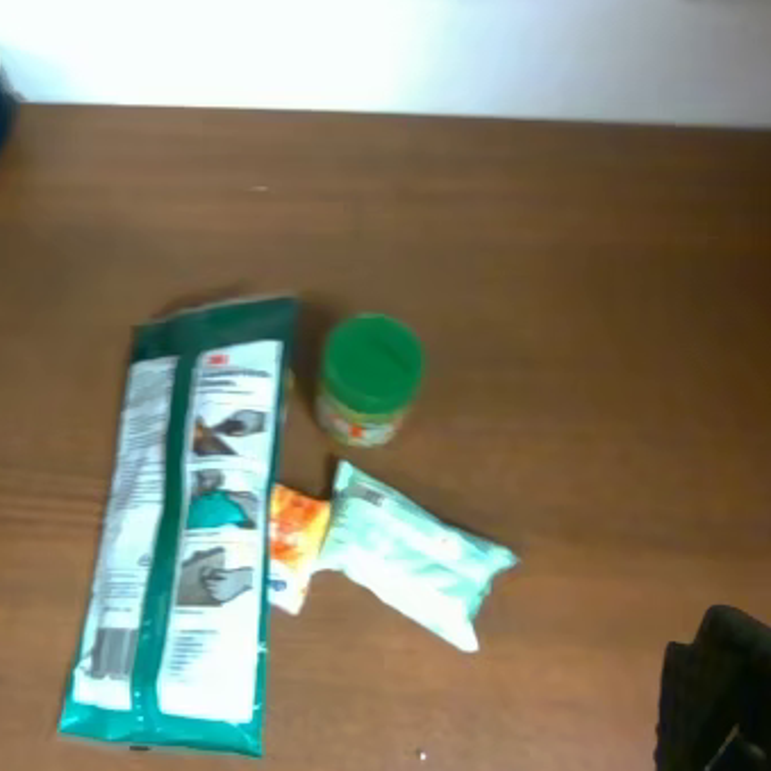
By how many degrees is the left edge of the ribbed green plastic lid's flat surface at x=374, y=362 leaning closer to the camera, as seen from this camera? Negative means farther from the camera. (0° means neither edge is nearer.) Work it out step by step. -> Normal (right, down, forward): [0.17, -0.42, -0.89]
Result: 10
